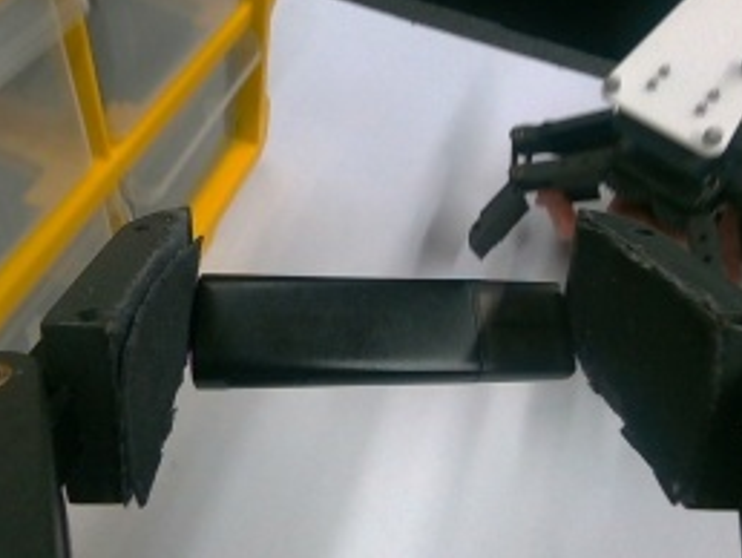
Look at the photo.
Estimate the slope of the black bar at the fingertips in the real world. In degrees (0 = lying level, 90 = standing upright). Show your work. Ends: right (x=571, y=332); left (x=195, y=335)
Axis, left to right (right, down, forward): x=0.99, y=0.00, z=0.16
Up: x=0.19, y=-0.53, z=-0.83
Result: 3 deg.
